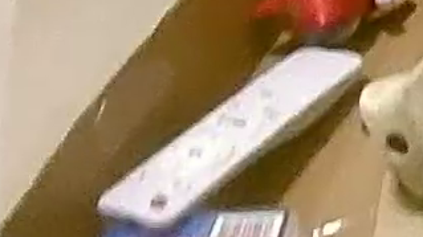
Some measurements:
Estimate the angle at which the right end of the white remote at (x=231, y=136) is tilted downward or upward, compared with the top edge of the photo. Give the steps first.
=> Ends: right (x=354, y=48); left (x=111, y=227)
Result: 36 degrees up.
